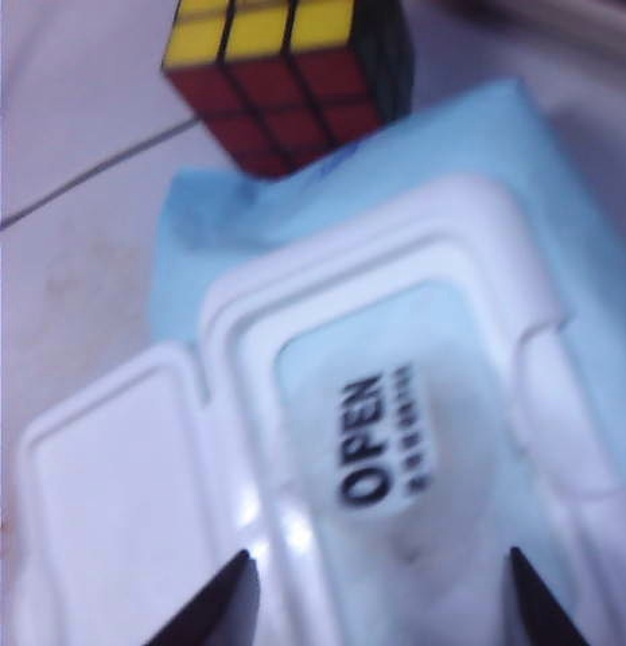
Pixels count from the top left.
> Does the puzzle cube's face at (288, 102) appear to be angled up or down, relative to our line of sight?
down
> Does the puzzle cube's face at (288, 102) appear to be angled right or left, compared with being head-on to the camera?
left
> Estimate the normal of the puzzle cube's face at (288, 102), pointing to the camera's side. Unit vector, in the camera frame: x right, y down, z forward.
x=-0.10, y=0.88, z=-0.47
